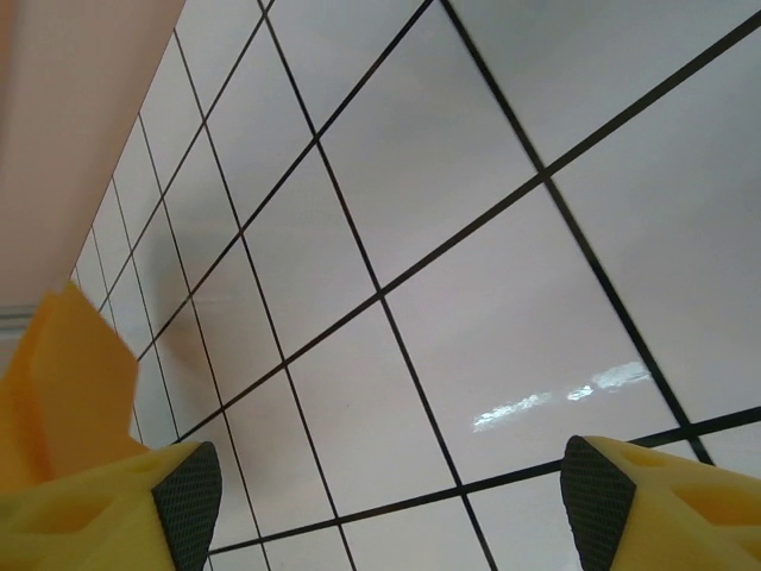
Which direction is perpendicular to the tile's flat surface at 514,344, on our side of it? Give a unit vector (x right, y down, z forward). x=-0.69, y=0.05, z=-0.72
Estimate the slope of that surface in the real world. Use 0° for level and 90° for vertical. 0 deg
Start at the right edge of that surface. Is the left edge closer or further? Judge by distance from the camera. Further
